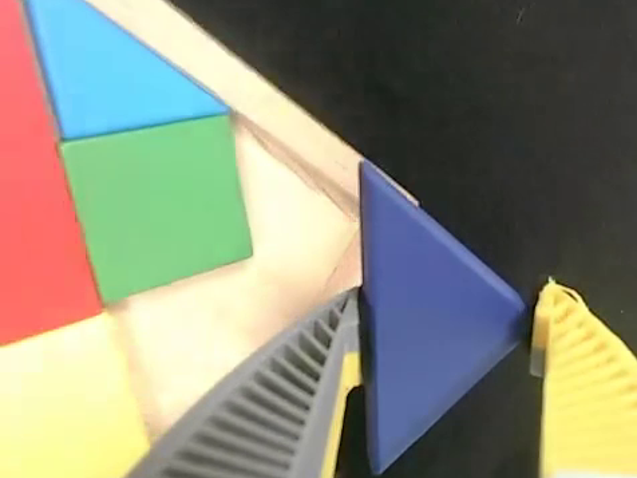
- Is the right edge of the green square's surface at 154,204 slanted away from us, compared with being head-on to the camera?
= Yep
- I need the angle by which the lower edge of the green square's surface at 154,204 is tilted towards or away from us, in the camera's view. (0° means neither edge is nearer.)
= Away from us by 6°
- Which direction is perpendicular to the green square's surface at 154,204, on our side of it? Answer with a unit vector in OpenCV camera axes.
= [0.48, 0.15, -0.87]
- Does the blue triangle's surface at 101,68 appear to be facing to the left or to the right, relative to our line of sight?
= To the right
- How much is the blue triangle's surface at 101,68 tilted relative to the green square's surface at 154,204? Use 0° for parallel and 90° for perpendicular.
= 0°
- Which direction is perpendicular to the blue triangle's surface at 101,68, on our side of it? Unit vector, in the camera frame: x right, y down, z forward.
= [0.48, 0.15, -0.86]
